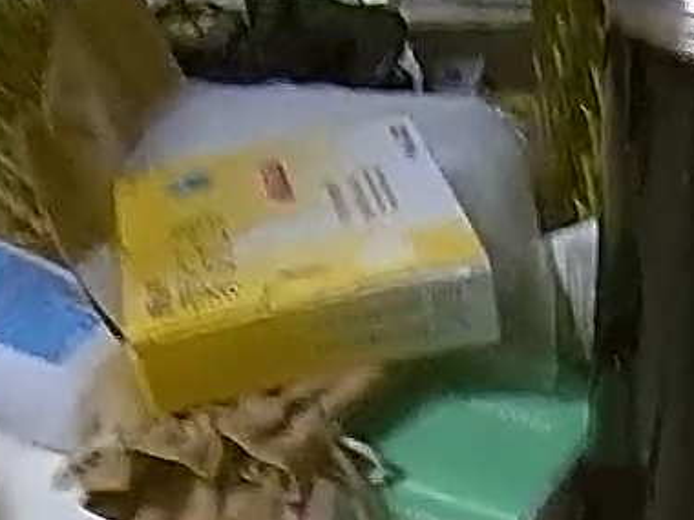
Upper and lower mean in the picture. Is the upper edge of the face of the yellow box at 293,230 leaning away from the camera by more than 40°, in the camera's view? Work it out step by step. Normal (right, down, forward): [-0.16, -0.85, -0.49]
Result: yes
